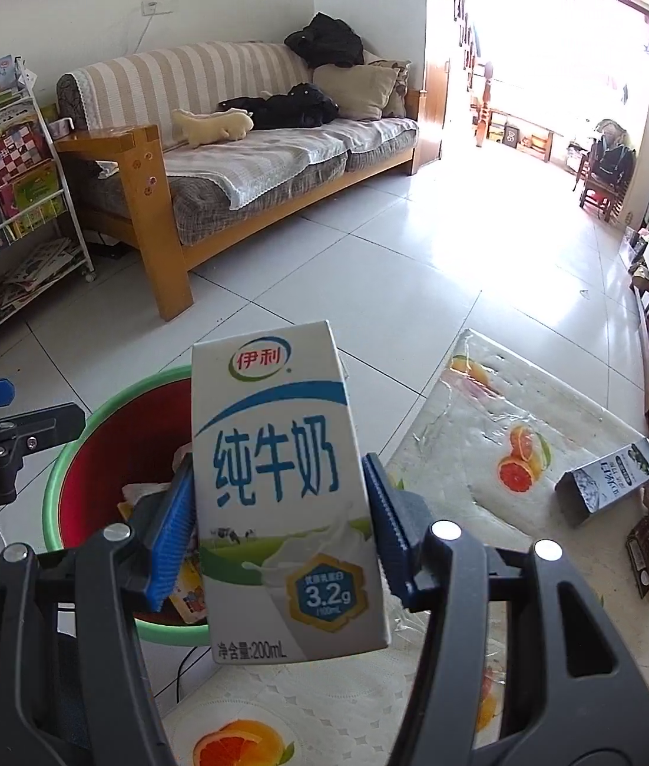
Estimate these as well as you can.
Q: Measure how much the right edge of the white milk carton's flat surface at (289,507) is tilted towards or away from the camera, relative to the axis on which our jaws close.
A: 8° towards
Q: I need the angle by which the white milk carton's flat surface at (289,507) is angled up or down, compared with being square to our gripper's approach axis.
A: 43° up
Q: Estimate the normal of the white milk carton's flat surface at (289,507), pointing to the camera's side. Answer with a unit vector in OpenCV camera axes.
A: [-0.03, -0.43, -0.90]
